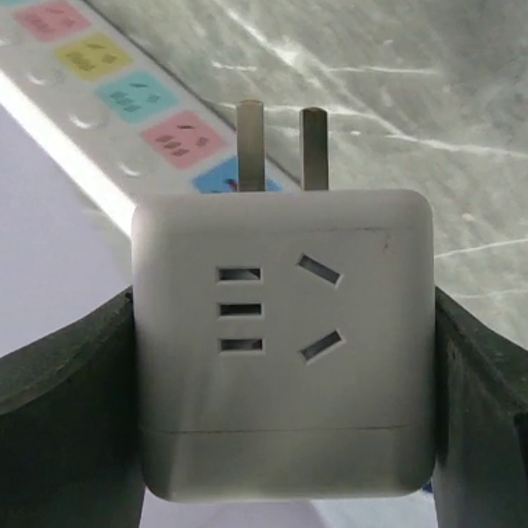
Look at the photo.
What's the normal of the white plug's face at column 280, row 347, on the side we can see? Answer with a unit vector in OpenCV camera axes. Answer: [-0.11, 0.04, -0.99]
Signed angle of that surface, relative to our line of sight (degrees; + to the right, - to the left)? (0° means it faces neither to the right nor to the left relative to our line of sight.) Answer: -5
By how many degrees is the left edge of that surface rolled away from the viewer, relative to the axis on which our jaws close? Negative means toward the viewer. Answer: 1
